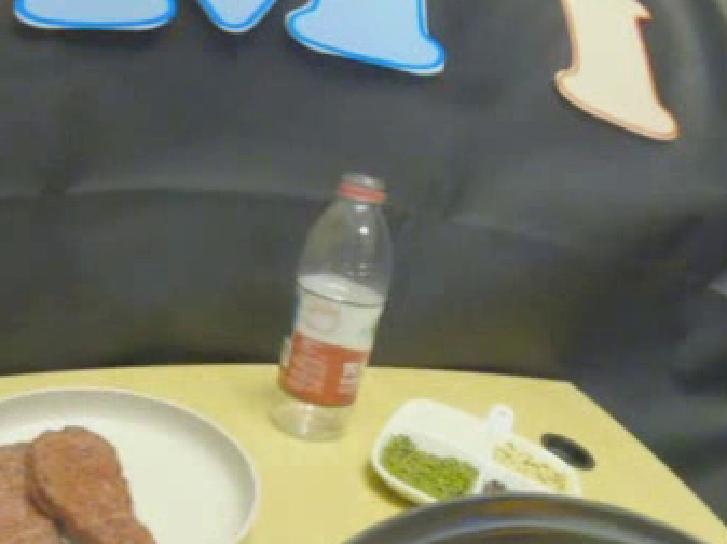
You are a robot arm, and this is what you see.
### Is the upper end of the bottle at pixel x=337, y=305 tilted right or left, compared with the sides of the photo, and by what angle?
Right by 12 degrees.

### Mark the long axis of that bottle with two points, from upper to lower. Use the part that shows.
x=362, y=174 and x=304, y=438

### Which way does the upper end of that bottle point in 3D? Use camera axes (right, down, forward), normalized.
[0.22, -0.97, -0.05]

